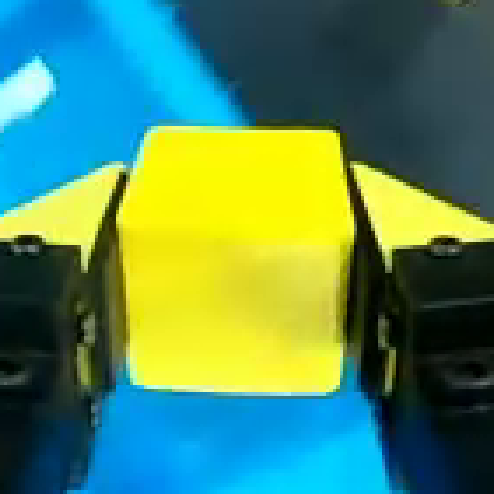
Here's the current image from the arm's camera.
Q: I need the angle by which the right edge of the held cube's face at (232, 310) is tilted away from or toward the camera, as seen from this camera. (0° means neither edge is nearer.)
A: Toward by 7 degrees.
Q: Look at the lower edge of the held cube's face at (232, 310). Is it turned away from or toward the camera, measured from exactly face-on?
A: Away.
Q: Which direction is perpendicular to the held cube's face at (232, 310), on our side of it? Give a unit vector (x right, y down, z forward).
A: x=-0.07, y=0.57, z=-0.82
